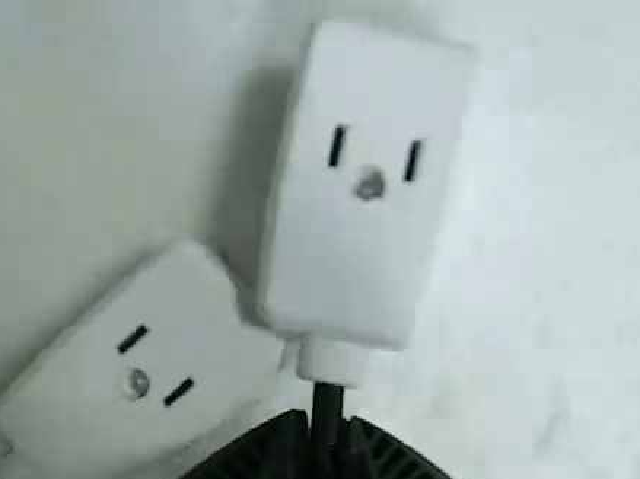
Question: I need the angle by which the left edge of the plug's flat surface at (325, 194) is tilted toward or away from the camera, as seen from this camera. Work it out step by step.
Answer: Normal (right, down, forward): [-0.09, 0.05, -0.99]
Result: 5 degrees away

